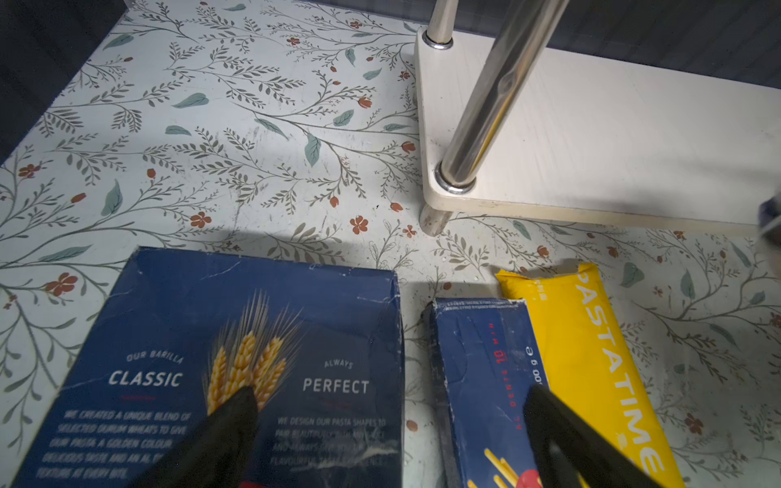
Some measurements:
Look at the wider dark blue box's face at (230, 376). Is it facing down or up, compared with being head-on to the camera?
Up.
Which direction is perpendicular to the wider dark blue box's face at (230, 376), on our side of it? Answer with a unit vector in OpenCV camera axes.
[0.16, -0.50, -0.85]
